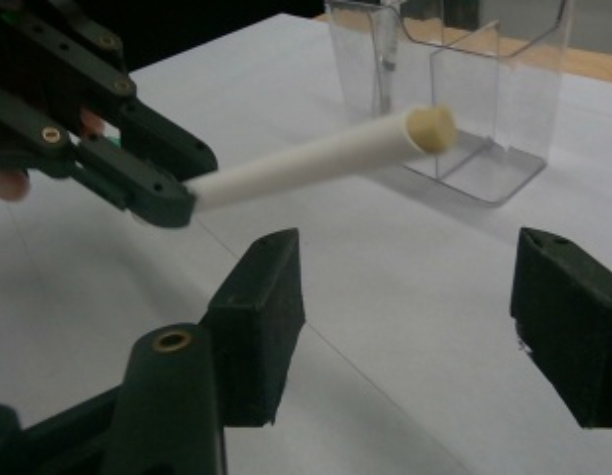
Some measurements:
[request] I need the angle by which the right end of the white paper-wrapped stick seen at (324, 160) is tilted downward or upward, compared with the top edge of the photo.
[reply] Upward by 16 deg
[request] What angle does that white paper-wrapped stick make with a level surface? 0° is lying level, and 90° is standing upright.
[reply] 21 deg
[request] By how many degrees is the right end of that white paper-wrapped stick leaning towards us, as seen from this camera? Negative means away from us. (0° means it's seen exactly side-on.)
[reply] 42
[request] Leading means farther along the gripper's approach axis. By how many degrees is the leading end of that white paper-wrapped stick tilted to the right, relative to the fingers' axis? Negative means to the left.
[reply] -58
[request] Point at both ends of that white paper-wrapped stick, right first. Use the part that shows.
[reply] (453, 122) and (192, 199)
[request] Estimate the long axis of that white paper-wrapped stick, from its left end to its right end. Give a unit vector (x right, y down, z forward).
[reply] (0.73, -0.12, -0.68)
